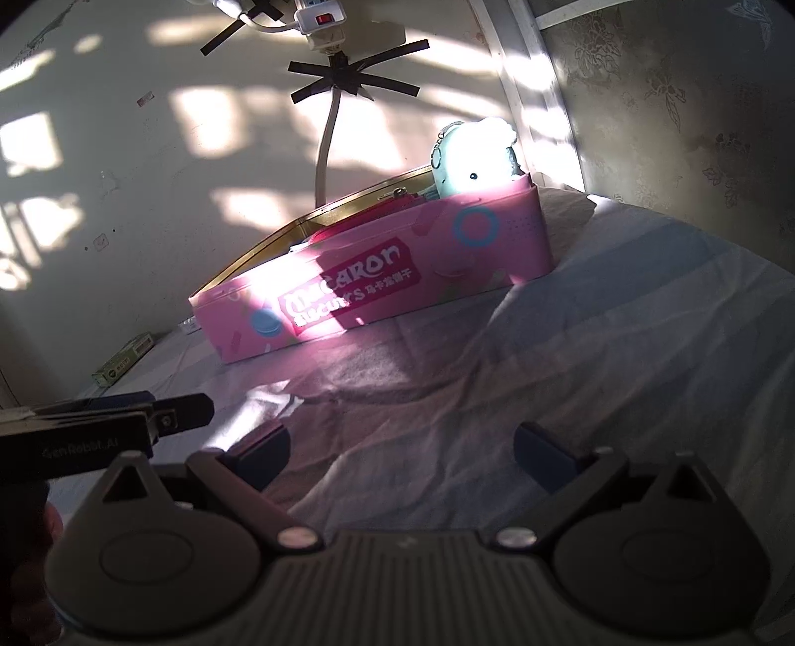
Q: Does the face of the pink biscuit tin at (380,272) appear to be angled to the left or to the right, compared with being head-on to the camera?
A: Left
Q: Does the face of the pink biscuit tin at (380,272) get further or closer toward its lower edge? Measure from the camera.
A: Further
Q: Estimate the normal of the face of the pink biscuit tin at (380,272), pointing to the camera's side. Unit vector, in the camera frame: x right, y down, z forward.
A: (-0.11, 0.51, -0.85)
